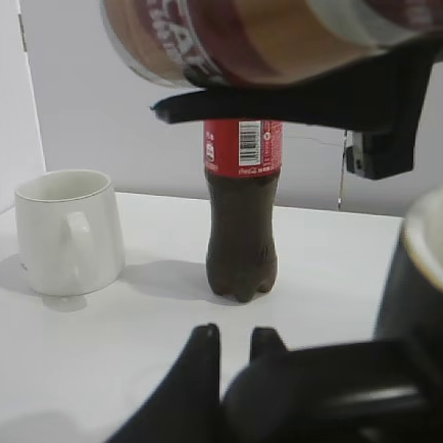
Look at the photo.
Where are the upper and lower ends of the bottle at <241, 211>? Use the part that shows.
<243, 120> and <240, 302>
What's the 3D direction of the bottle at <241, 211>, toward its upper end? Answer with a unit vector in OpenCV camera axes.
(0.00, -0.91, -0.40)
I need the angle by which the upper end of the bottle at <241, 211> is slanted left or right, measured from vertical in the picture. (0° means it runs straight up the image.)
right by 1 degree
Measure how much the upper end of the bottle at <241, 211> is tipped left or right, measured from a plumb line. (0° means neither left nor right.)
0 degrees
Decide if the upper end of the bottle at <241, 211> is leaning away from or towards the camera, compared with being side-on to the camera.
towards
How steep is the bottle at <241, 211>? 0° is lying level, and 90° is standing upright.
90 degrees
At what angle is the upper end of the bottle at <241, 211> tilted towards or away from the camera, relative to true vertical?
0 degrees
